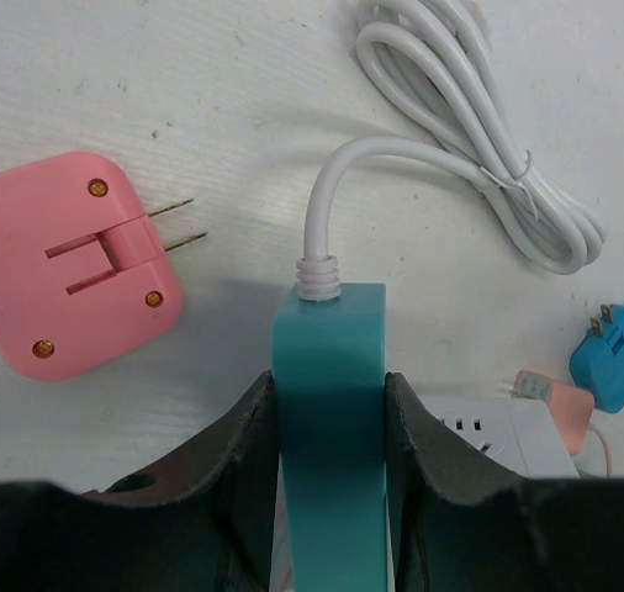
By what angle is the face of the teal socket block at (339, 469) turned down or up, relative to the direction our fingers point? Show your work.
Normal (right, down, forward): x=-0.13, y=0.32, z=-0.94
Fingers: x=0.07, y=-0.74, z=0.67
Result: 29° up
